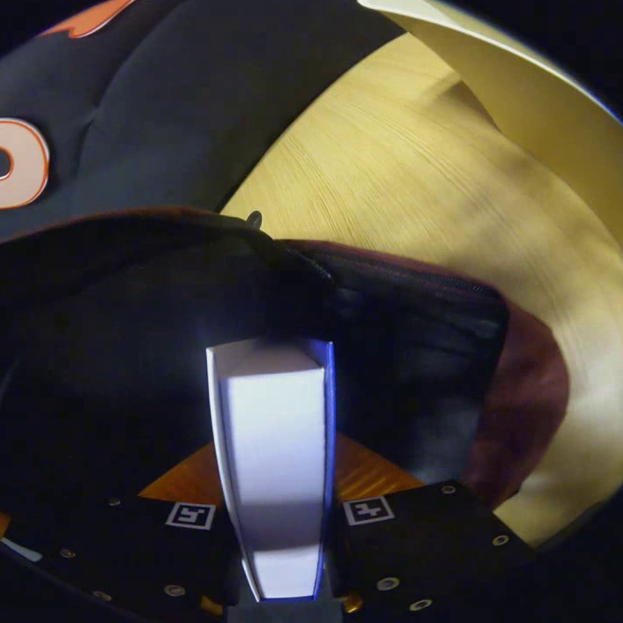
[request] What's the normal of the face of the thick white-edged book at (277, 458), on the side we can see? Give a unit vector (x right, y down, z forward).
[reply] (0.22, -0.06, -0.97)
